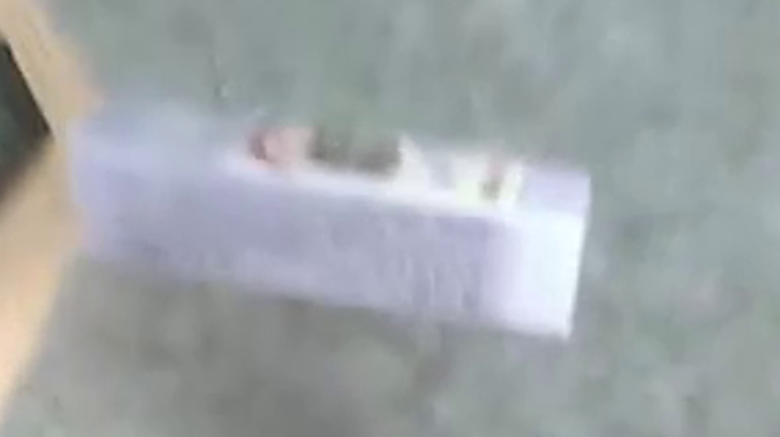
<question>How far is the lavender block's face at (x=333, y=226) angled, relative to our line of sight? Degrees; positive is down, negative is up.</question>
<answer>27</answer>
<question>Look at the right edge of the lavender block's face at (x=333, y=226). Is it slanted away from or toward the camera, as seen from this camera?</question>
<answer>Toward</answer>
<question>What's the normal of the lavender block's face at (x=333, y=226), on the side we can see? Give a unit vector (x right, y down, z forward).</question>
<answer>(-0.22, 0.43, -0.87)</answer>
